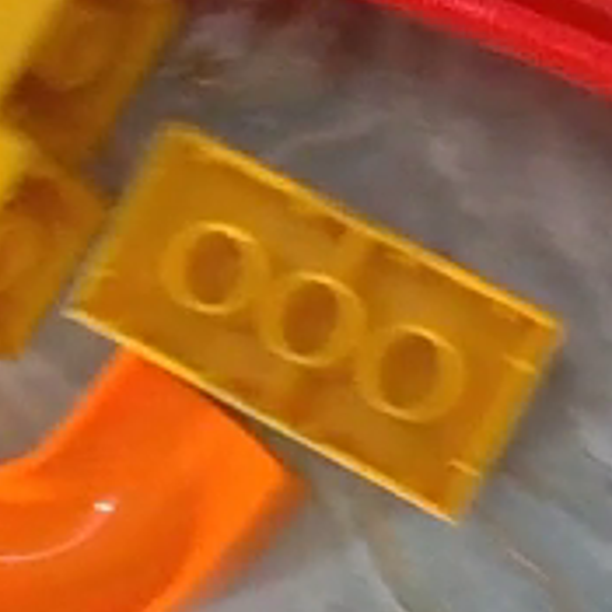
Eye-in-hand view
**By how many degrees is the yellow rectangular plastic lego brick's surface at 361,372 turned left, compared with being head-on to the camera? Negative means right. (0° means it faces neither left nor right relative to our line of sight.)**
10

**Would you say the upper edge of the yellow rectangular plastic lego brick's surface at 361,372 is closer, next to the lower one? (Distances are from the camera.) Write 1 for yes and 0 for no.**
0

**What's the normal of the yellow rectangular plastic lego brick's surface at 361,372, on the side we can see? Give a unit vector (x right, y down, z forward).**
x=-0.20, y=-0.22, z=-0.95

